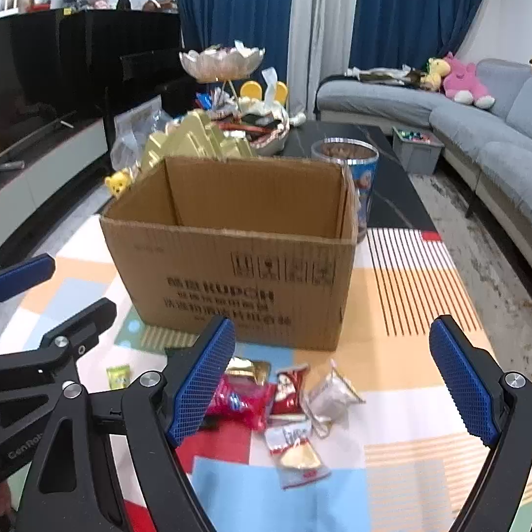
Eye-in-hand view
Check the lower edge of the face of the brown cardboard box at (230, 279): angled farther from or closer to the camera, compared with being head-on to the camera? Farther
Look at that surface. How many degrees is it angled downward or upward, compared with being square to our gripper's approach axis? 22 degrees down
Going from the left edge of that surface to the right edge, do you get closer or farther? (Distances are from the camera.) Closer
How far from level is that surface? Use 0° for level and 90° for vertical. 88 degrees
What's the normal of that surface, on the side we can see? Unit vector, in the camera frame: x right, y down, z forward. x=-0.19, y=0.68, z=-0.71
